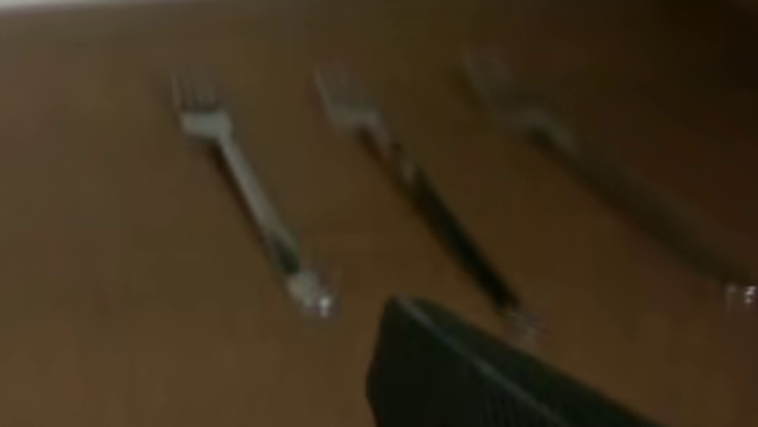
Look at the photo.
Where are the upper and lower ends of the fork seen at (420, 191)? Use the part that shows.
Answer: (322, 69) and (533, 333)
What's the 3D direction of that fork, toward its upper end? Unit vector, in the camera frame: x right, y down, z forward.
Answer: [-0.37, -0.59, 0.71]
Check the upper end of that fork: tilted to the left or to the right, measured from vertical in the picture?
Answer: To the left.
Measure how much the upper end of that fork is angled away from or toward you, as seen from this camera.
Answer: 47° away from me.
